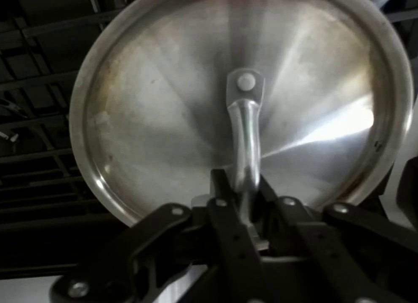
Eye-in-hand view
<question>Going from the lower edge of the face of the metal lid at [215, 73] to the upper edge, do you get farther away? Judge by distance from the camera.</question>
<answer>no</answer>
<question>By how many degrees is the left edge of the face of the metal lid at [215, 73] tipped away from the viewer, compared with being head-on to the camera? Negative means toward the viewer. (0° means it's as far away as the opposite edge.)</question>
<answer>-3</answer>
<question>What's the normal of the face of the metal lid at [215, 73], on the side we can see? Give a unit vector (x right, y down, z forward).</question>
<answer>[0.03, 0.51, -0.86]</answer>
